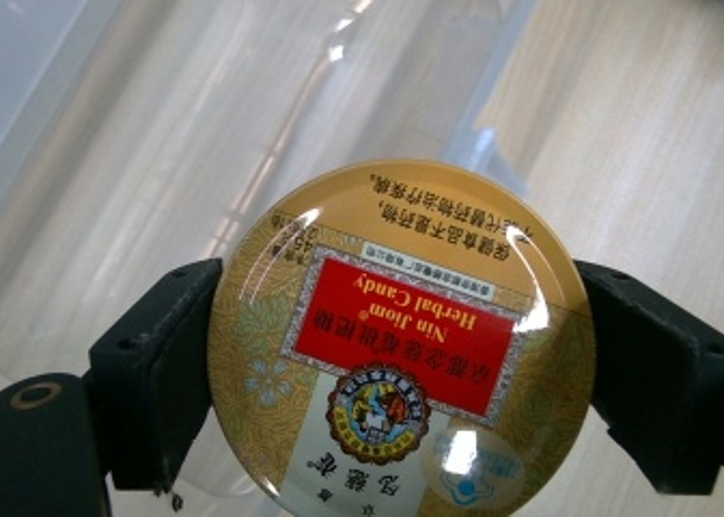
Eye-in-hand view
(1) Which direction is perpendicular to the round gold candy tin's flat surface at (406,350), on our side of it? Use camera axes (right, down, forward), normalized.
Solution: (0.00, -0.03, -1.00)
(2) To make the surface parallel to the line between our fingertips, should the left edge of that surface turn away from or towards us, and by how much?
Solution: turn it 1 degree towards us
